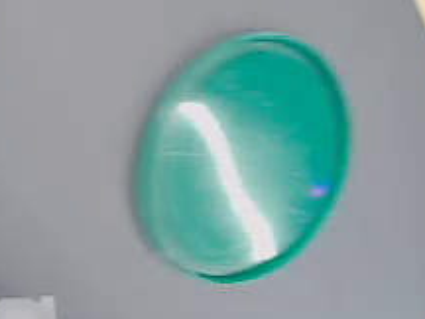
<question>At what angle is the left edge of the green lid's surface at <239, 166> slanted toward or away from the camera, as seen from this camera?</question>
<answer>25 deg toward.</answer>
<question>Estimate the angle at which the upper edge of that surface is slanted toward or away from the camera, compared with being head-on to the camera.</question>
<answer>6 deg toward.</answer>
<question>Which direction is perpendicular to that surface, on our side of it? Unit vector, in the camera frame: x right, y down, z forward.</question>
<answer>[0.38, 0.08, -0.92]</answer>
